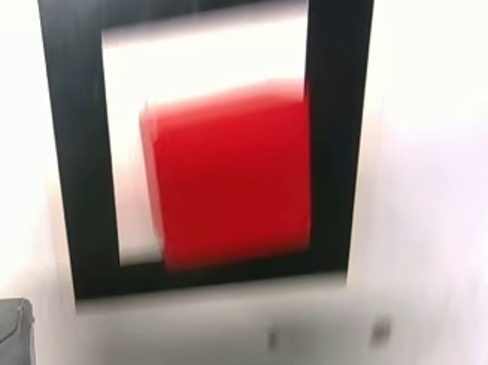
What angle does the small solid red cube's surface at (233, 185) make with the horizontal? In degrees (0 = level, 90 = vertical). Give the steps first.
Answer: Normal (right, down, forward): [0.25, 0.19, -0.95]
Up: [0.24, 0.19, -0.95]
Result: 1°
